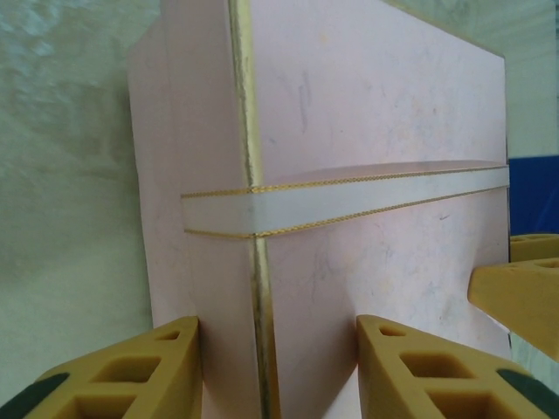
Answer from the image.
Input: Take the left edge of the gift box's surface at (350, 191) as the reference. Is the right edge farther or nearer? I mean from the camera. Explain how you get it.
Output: Normal (right, down, forward): x=0.66, y=0.04, z=-0.75
Result: Farther.
